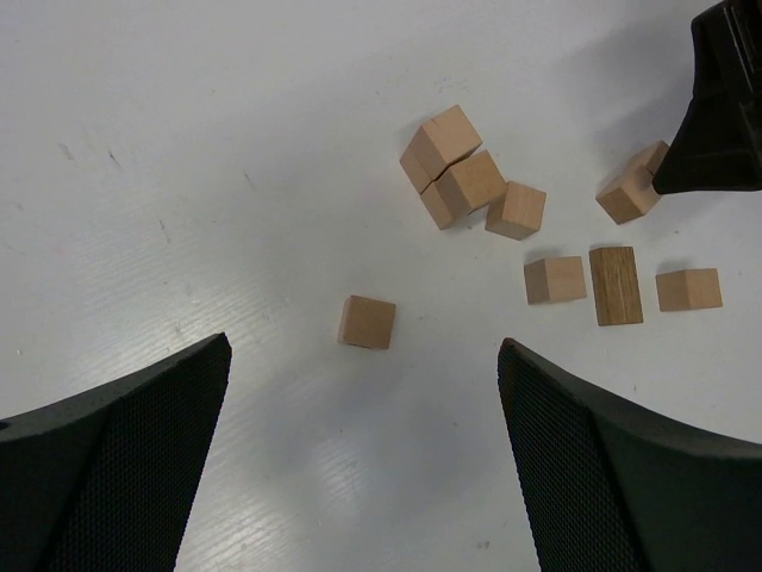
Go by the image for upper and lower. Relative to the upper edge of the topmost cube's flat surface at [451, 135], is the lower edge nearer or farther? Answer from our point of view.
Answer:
Nearer.
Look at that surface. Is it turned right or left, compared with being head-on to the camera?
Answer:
Right.
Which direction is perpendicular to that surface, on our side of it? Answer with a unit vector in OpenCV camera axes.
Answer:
[0.21, -0.14, -0.97]
